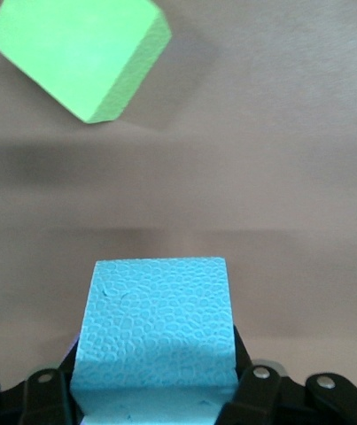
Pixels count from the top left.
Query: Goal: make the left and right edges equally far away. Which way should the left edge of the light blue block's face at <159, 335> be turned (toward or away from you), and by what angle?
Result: turn it 5 degrees toward me
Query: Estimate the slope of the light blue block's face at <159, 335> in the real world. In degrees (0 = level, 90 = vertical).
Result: 68 degrees
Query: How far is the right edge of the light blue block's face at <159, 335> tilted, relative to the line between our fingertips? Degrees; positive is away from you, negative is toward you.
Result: -1
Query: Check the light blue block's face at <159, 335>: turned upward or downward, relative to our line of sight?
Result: upward
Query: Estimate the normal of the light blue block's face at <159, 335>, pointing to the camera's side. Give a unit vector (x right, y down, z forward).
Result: (-0.03, -0.78, -0.63)
